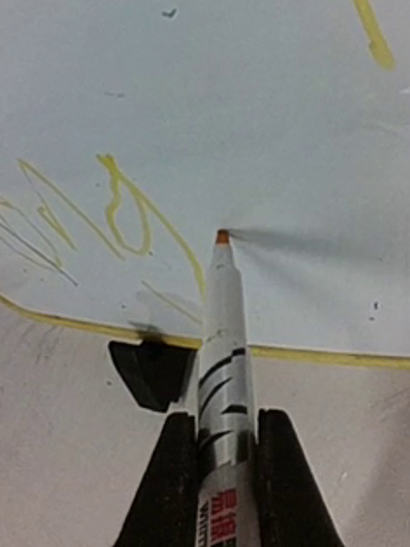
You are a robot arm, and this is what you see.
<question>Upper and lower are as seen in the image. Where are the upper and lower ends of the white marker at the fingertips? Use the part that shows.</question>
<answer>column 226, row 231 and column 225, row 546</answer>
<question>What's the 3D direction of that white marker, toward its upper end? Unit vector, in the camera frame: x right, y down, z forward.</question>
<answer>[0.03, -0.64, 0.77]</answer>
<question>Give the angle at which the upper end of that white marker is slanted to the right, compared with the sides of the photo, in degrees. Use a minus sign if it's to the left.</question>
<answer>0</answer>
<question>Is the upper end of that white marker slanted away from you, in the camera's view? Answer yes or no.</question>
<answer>Yes</answer>
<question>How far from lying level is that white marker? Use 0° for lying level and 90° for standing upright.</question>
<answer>26°</answer>
